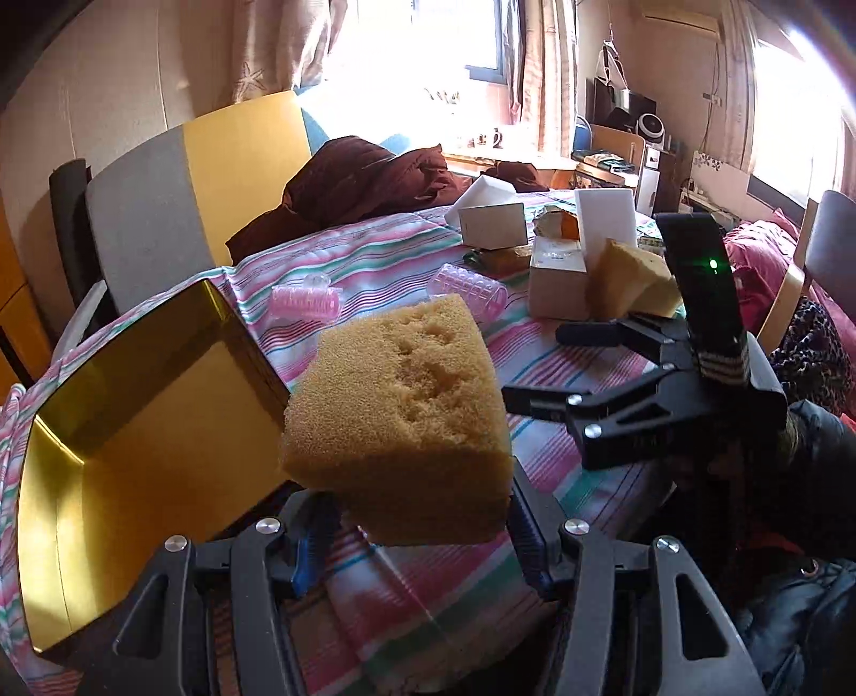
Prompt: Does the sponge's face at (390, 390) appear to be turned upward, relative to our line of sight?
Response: Yes

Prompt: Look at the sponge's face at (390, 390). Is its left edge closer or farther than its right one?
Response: Farther

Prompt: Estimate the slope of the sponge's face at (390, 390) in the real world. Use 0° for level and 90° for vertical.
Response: 7 degrees

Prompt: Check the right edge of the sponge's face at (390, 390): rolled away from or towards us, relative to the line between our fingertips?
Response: Towards

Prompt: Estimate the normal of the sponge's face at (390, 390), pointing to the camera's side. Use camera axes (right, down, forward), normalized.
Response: (-0.14, -0.69, -0.71)

